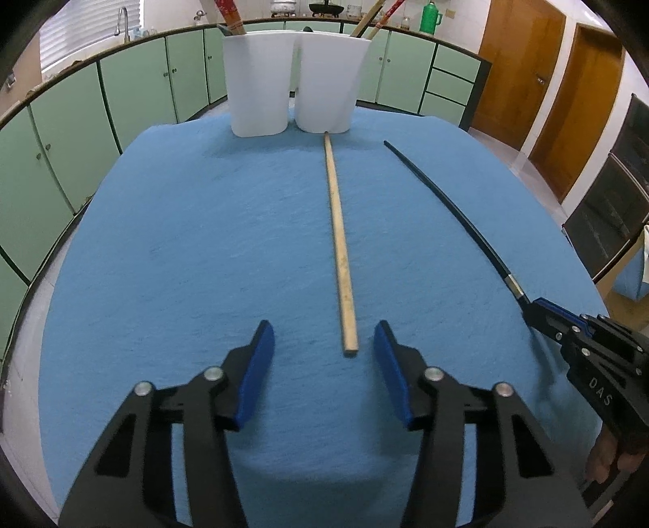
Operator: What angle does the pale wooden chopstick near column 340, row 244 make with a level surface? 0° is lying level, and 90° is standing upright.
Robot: 1 degree
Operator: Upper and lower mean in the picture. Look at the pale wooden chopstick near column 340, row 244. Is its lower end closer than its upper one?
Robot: yes
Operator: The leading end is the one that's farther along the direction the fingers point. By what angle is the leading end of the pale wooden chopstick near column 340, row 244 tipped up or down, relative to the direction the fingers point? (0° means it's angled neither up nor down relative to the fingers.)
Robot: 40 degrees up
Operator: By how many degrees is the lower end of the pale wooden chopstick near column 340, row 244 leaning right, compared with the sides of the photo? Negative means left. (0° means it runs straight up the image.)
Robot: 6
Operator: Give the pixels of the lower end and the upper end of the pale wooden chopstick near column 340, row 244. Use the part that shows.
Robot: column 350, row 356 and column 326, row 133
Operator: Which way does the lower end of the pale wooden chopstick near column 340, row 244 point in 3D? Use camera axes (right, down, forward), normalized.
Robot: (0.04, 0.81, -0.58)
